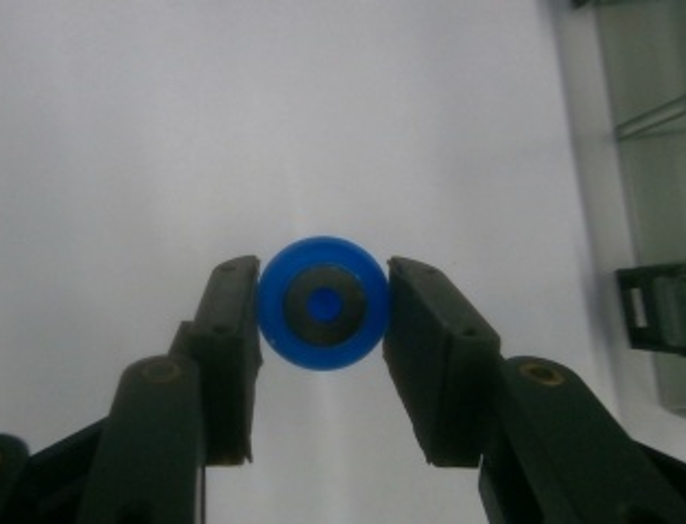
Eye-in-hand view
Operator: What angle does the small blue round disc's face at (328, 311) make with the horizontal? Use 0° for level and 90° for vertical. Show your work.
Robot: Normal (right, down, forward): x=0.00, y=0.26, z=-0.97
Up: x=0.22, y=-0.04, z=-0.97
Result: 21 degrees
